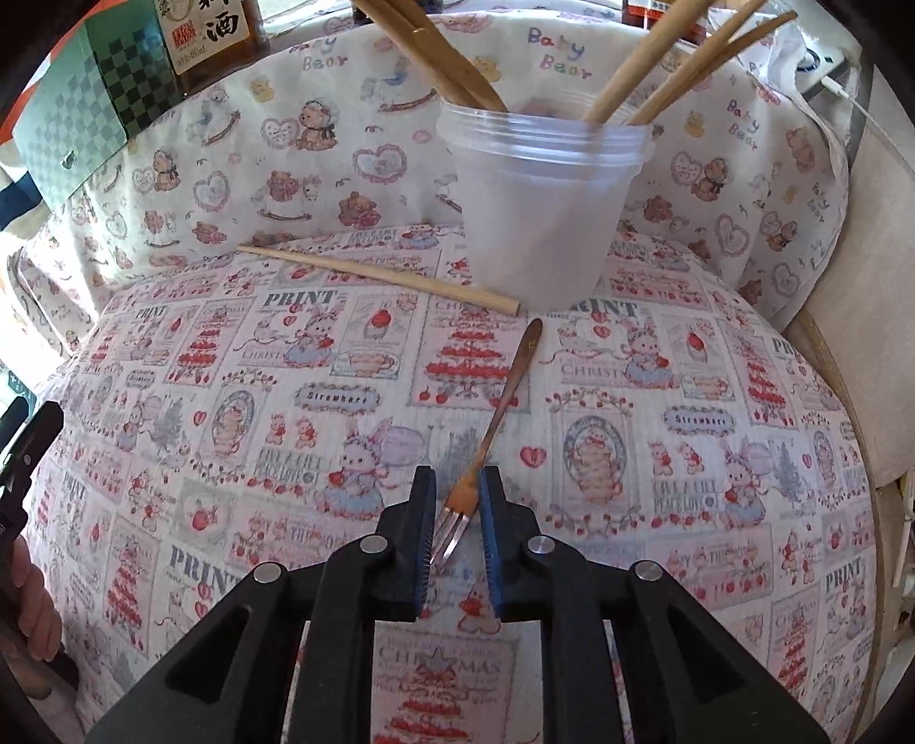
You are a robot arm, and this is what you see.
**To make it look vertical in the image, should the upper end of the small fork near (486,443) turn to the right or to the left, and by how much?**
Turn it to the left by 24°.

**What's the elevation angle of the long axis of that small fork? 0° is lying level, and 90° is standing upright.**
2°.

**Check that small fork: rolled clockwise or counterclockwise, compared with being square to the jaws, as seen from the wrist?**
Clockwise.

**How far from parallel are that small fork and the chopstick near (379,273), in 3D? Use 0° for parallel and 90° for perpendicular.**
90°.

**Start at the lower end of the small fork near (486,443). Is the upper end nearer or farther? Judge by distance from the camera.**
Farther.

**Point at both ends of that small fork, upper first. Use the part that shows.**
(538,318) and (429,566)

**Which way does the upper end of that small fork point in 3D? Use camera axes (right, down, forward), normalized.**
(0.41, -0.75, 0.52)

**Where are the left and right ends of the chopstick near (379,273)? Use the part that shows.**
(237,248) and (519,309)

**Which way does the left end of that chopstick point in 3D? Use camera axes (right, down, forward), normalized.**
(-0.91, -0.31, 0.28)

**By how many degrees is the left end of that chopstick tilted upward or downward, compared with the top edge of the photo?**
Upward by 12°.

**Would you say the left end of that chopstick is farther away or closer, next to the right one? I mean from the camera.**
Farther away.

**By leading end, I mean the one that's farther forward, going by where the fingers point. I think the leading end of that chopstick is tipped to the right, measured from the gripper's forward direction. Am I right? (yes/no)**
No.

